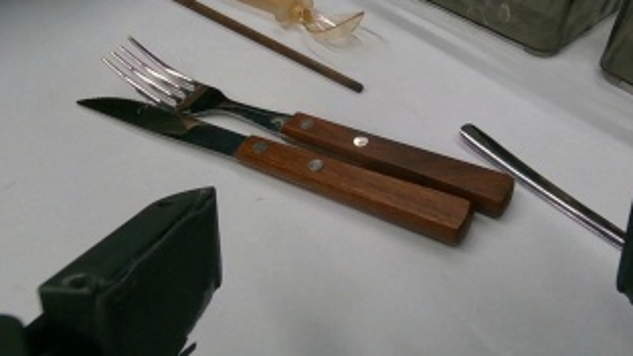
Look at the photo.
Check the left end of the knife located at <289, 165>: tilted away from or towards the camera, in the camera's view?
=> Away.
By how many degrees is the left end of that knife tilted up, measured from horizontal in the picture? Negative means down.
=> 19
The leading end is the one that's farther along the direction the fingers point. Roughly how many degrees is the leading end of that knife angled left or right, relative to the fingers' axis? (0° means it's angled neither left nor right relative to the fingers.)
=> 62° left.
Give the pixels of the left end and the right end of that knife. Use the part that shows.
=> <81, 92> and <468, 227>
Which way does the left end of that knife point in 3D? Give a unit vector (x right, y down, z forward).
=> (-0.82, -0.29, 0.49)
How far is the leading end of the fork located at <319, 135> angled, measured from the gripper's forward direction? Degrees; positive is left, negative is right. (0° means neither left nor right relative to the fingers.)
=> 61
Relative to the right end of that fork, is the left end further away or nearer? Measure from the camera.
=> Further away.
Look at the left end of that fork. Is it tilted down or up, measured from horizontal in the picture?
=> Up.
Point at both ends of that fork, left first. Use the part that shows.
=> <101, 68> and <511, 194>
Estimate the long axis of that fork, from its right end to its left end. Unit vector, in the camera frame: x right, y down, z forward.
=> (-0.80, -0.29, 0.52)
